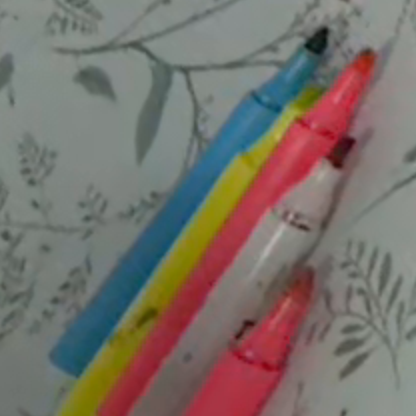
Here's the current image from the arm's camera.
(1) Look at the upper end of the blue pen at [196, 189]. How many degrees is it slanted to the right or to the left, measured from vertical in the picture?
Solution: 39 degrees right
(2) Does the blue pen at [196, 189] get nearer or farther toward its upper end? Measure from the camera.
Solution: Nearer
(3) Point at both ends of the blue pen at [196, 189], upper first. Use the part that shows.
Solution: [325, 29] and [52, 369]
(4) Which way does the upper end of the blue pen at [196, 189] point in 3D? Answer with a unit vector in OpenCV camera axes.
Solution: x=0.51, y=-0.76, z=-0.39
